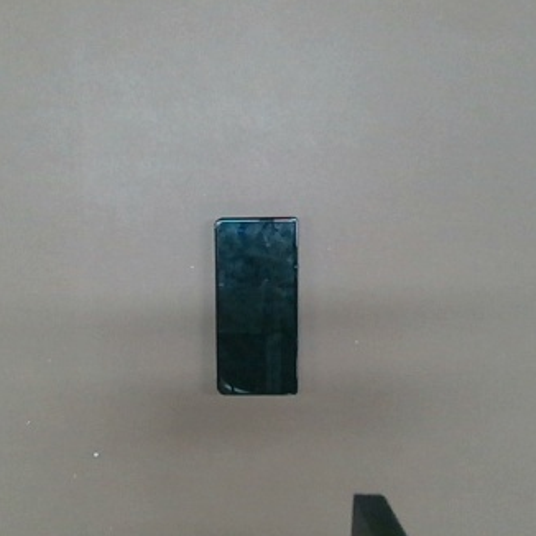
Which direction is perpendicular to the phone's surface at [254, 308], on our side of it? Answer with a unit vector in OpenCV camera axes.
[0.05, 0.10, -0.99]
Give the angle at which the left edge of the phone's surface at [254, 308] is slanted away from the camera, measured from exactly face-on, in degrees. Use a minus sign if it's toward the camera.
-1
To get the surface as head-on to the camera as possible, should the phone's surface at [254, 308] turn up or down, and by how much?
turn it 9° up
